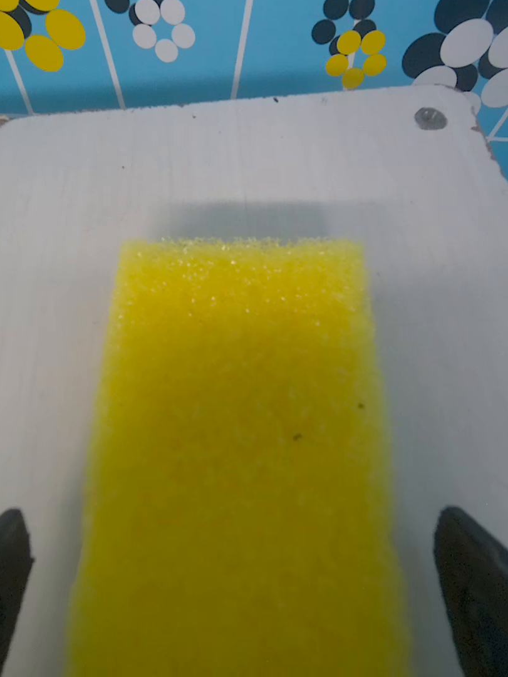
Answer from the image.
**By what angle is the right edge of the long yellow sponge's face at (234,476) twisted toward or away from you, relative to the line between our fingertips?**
2° toward me

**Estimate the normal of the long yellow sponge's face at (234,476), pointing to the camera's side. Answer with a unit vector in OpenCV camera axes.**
(0.02, -0.37, -0.93)

